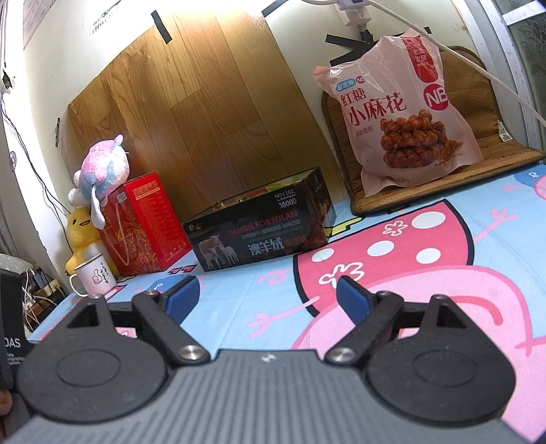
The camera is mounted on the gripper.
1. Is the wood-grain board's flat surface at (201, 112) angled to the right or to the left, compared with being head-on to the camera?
left
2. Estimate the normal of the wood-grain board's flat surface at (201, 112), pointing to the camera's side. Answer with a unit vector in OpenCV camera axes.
x=-0.26, y=0.37, z=-0.89
